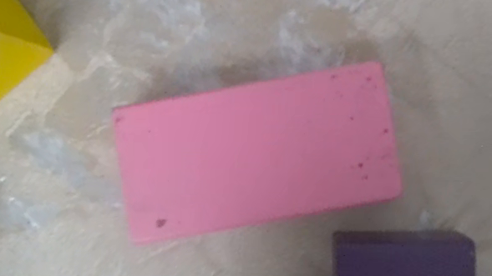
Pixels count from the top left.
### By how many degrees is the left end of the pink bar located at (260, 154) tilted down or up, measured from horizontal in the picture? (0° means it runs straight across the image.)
11° down

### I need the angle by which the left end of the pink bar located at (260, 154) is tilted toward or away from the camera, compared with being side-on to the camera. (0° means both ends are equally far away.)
5° away

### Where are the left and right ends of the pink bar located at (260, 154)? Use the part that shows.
(120, 179) and (394, 129)

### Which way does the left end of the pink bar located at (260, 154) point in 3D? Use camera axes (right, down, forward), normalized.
x=-0.98, y=0.17, z=0.10

